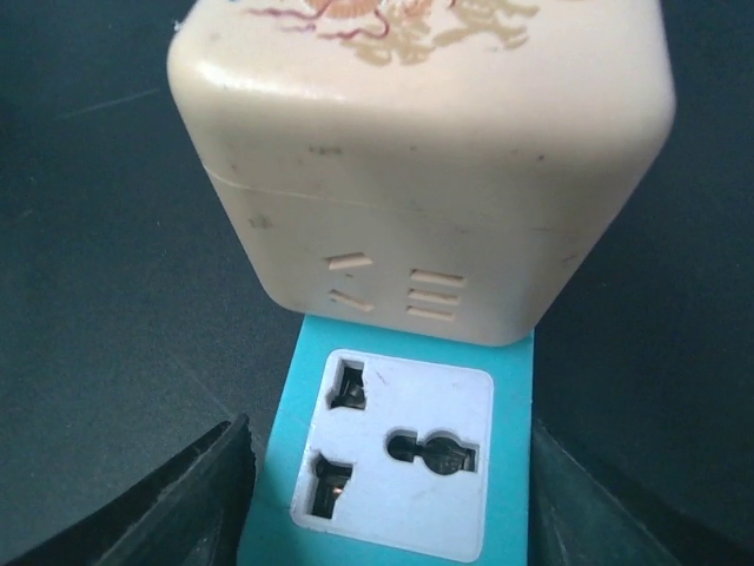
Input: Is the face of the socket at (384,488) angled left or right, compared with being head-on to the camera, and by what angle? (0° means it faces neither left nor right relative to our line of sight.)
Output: left by 3 degrees
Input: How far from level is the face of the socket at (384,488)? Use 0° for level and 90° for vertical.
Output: 0 degrees
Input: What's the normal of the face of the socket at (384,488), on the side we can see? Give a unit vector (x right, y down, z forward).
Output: (-0.07, -0.51, -0.86)
